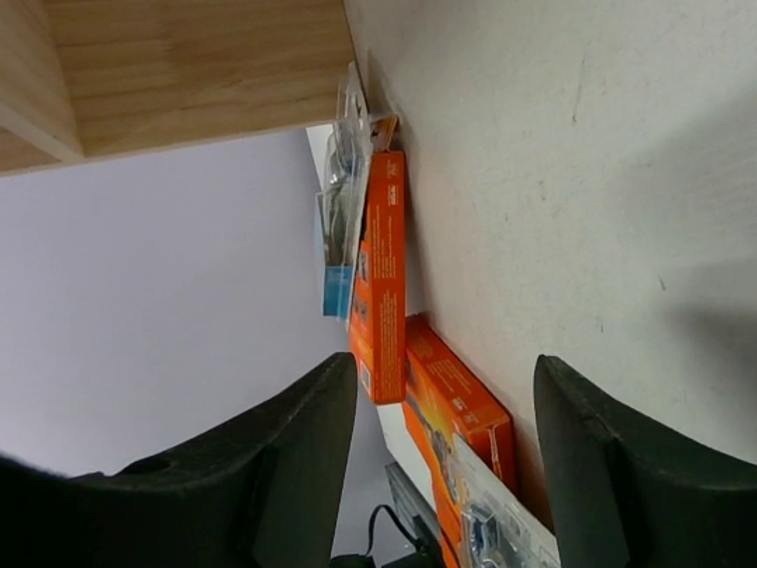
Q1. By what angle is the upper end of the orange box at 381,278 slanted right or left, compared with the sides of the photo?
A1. 3 deg right

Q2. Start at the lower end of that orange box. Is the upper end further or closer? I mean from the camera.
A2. closer

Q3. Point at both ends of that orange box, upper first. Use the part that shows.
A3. 387,151 and 376,404

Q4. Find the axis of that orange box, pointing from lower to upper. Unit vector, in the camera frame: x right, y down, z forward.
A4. (0.04, -0.96, -0.27)

